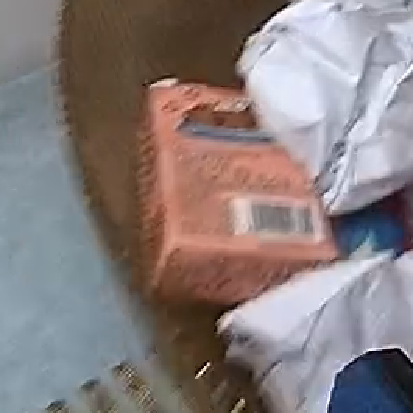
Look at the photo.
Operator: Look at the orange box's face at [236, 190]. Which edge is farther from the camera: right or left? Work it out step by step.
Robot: Normal (right, down, forward): x=0.32, y=-0.64, z=-0.69
Result: The right edge.
